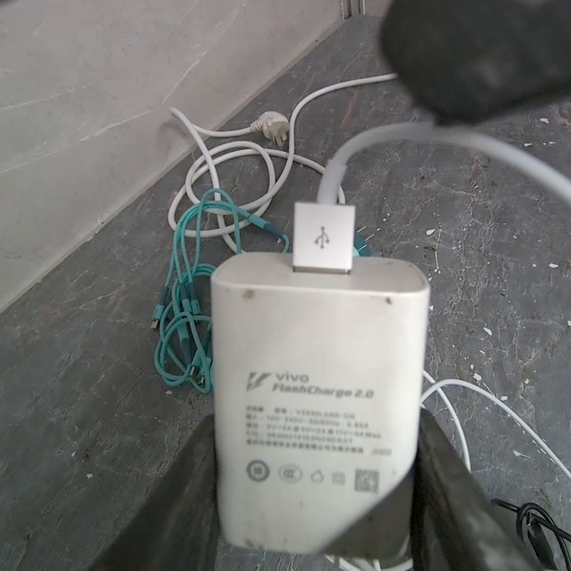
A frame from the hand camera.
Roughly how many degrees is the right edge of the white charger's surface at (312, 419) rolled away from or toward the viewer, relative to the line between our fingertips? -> 4° toward.
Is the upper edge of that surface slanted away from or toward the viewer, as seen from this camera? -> Toward.
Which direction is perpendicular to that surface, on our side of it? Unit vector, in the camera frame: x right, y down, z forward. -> [-0.14, 0.29, -0.94]
